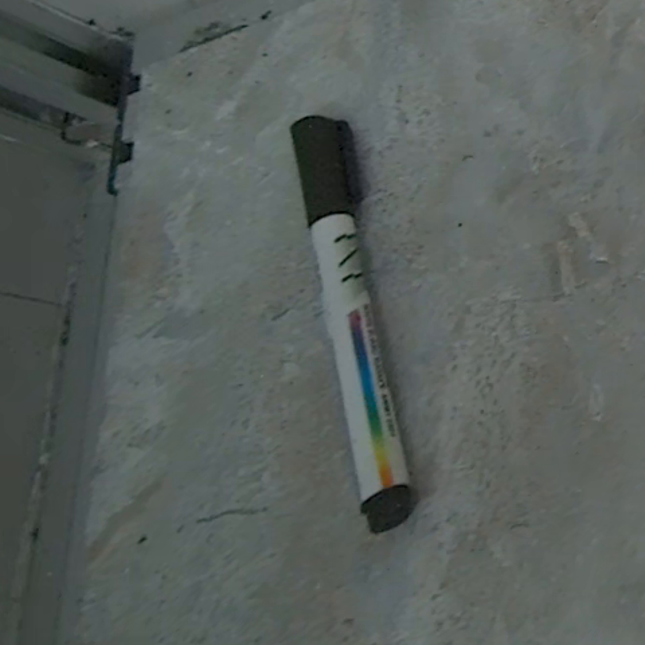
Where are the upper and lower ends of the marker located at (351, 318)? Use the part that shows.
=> (315, 114) and (389, 529)
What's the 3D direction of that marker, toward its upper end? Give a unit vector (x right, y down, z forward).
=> [-0.19, -0.83, 0.53]
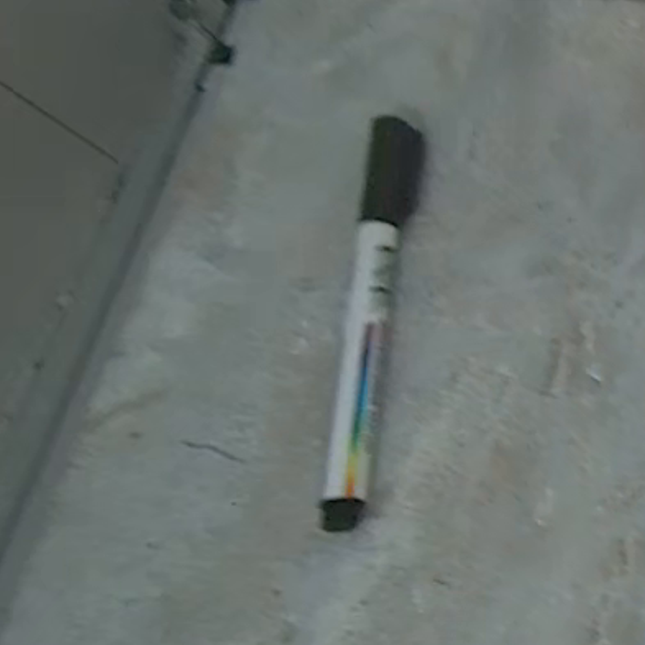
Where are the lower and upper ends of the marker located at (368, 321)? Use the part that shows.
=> (335, 532) and (399, 117)
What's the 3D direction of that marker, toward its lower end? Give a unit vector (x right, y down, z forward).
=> [-0.11, 0.90, -0.42]
